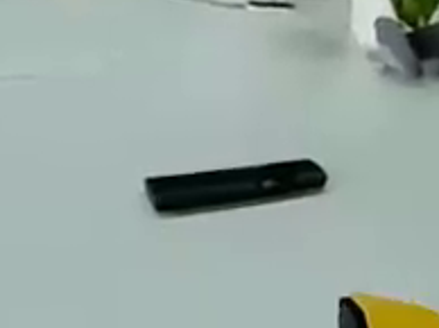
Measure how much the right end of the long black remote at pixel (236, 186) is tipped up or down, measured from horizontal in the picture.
Up by 8 deg
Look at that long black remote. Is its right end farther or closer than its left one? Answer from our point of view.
Farther
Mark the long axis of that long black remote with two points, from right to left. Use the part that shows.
(326, 173) and (146, 196)
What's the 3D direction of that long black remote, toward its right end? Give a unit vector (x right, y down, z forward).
(0.92, -0.09, 0.39)
